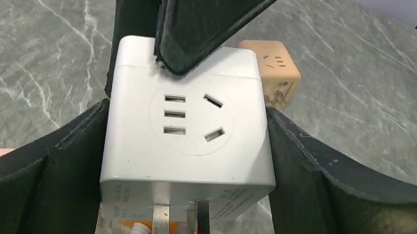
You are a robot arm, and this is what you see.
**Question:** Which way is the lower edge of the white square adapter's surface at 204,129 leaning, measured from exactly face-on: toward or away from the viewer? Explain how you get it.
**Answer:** Normal (right, down, forward): (0.24, -0.43, -0.87)
Result: Toward the viewer

